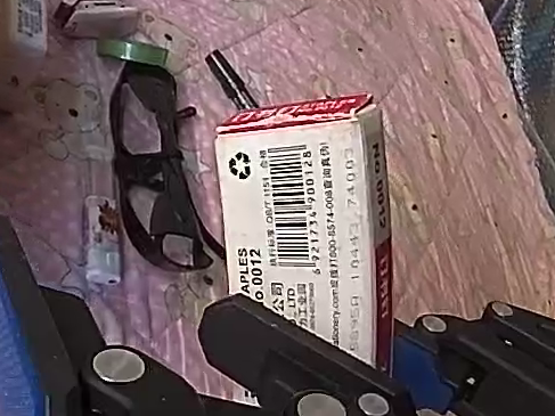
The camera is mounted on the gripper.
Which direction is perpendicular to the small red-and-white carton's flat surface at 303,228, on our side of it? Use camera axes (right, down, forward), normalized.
[-0.42, 0.24, -0.87]
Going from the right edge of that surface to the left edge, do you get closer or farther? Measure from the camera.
farther
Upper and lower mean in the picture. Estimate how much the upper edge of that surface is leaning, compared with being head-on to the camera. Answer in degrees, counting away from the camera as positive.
-17
